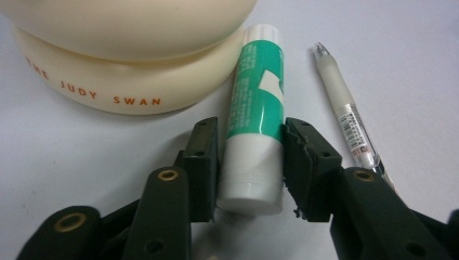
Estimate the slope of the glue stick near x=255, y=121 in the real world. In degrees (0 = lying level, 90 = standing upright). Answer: 3°
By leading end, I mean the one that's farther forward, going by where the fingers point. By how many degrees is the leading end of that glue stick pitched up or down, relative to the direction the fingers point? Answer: 44° up
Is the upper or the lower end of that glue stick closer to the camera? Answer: The lower end
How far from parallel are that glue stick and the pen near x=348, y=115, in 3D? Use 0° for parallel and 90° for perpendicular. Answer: 15°
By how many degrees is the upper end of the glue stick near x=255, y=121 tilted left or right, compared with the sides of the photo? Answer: 5° right
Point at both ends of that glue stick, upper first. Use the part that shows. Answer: x=263, y=24 and x=246, y=214
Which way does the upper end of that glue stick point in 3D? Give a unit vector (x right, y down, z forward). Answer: (0.13, -0.87, 0.47)
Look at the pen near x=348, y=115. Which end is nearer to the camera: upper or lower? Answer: The lower end
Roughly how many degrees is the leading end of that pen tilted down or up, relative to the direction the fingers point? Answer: 44° up
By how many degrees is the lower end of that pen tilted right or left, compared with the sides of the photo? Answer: 24° right
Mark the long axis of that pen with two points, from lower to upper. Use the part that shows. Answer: x=381, y=193 and x=316, y=43
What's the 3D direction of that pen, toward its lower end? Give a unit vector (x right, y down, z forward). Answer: (0.14, 0.87, -0.47)
